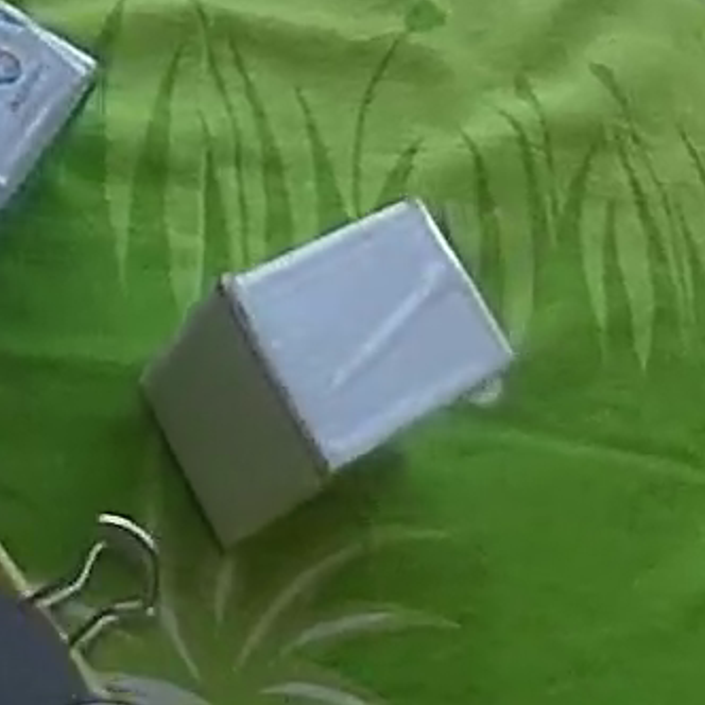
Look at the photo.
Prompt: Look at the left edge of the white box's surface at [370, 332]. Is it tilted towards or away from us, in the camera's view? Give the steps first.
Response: Normal (right, down, forward): [0.44, -0.43, -0.79]
Result: towards us

